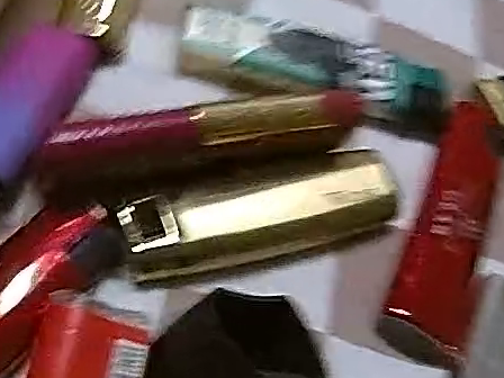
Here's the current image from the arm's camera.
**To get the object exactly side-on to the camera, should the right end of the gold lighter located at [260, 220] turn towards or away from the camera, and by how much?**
turn it 24 degrees towards the camera

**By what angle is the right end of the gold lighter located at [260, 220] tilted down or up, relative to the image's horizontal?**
14 degrees up

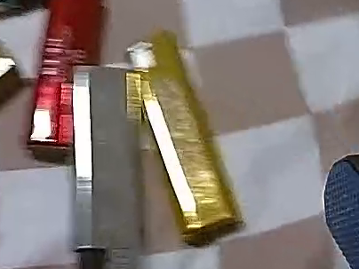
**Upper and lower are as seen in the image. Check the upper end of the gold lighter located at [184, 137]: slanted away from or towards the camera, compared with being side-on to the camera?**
away

